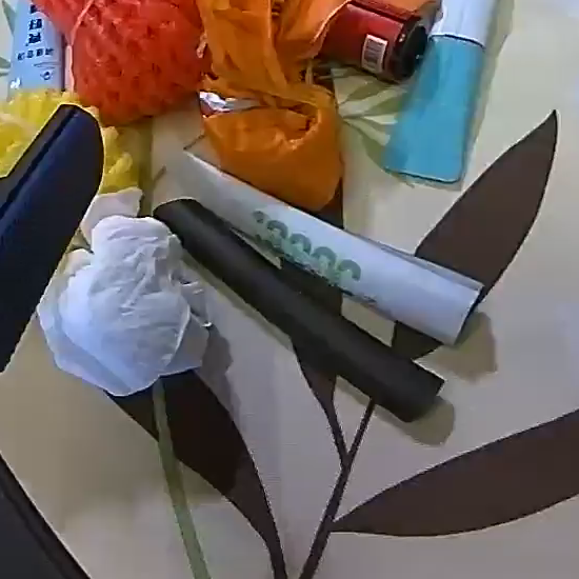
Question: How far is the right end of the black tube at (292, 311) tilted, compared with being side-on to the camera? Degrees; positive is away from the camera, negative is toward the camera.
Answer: -17

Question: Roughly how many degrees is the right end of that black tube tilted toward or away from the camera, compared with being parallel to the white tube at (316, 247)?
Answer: 4° toward the camera

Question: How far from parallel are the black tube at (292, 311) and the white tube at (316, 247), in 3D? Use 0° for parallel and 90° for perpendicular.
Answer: 10°

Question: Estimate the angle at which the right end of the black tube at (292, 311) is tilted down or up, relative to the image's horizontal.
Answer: 38° down

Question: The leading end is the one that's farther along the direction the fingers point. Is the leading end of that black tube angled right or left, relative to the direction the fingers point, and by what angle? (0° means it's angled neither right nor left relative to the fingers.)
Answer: 53° left

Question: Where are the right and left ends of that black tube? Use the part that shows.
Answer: (429, 409) and (163, 200)

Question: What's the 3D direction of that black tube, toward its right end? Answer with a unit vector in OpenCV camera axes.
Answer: [0.73, 0.61, -0.30]

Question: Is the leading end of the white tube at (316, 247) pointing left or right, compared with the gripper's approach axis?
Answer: Left

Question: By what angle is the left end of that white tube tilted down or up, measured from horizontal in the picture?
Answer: 28° up

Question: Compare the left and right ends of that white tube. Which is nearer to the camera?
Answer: The right end

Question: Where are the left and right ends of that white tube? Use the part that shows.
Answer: (170, 162) and (468, 319)

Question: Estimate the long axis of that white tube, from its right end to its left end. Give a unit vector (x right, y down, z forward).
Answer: [-0.84, -0.49, 0.23]

